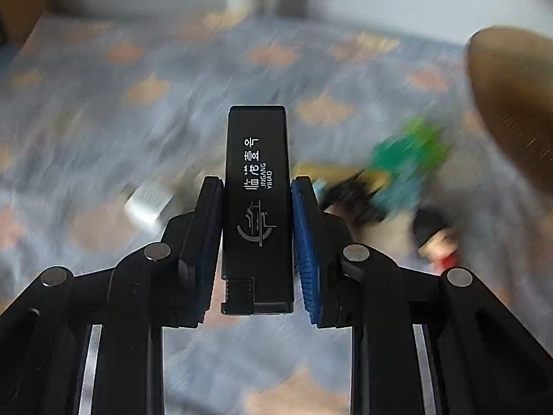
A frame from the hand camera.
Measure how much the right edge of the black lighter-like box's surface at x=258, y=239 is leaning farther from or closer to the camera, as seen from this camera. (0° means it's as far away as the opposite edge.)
0°.
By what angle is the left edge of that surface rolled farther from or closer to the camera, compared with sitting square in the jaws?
Farther by 2°.
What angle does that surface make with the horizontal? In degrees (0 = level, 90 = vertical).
11°.
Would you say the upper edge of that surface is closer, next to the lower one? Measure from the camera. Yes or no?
No.
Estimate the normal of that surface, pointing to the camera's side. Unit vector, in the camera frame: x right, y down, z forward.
[0.04, -0.35, -0.93]
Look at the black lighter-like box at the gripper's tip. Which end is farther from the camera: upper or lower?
Upper.
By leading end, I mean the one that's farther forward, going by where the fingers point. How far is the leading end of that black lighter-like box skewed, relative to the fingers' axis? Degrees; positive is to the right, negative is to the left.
2
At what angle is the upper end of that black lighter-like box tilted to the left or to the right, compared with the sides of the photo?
Right by 1°.
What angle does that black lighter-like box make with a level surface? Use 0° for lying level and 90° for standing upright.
11°.
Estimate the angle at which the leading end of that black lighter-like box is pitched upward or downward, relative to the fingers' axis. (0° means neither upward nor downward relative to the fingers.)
Up by 36°.
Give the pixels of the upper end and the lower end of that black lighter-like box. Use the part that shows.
x=259, y=106 and x=255, y=315
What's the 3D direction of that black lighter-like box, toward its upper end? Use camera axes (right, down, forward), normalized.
[-0.01, -0.94, 0.35]
